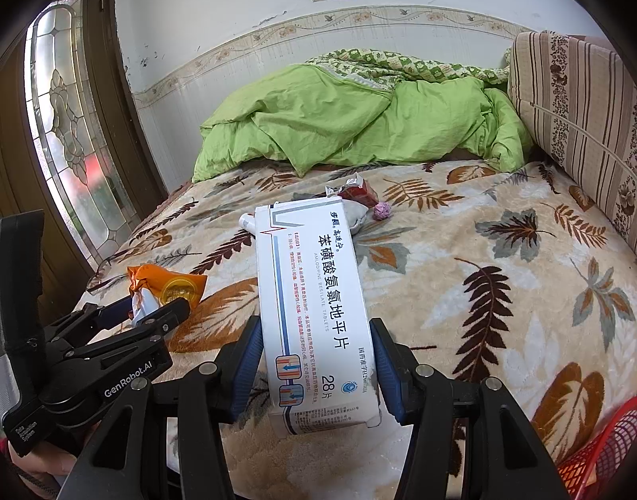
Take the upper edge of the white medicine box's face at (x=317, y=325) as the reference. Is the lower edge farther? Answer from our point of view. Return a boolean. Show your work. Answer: Normal (right, down, forward): x=-0.05, y=-0.43, z=-0.90
Result: false
